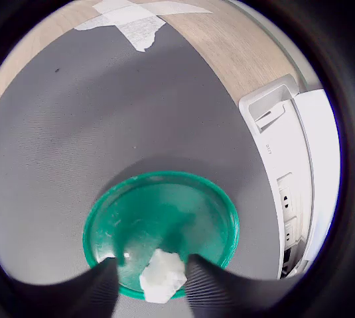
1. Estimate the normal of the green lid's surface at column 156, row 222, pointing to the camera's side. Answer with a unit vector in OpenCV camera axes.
(0.22, 0.06, -0.97)
